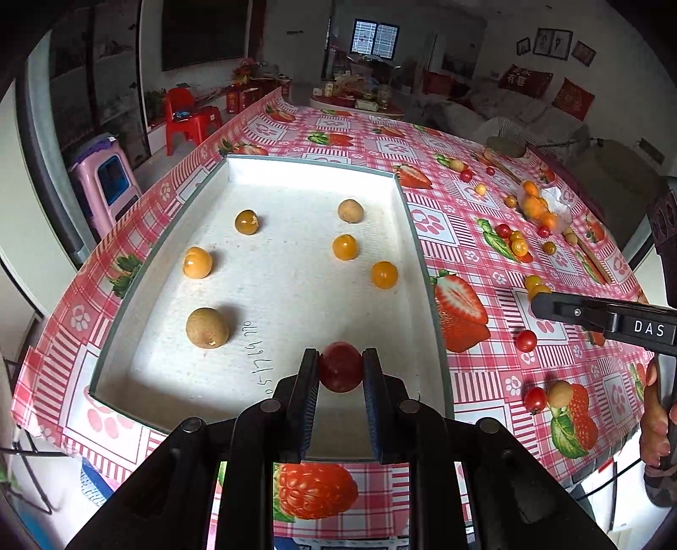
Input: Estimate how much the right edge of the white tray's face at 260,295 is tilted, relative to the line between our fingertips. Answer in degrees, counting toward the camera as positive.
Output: -8
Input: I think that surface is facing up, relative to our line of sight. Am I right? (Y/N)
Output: Y
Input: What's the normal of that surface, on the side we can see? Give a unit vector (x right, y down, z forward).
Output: (0.14, -0.66, -0.74)
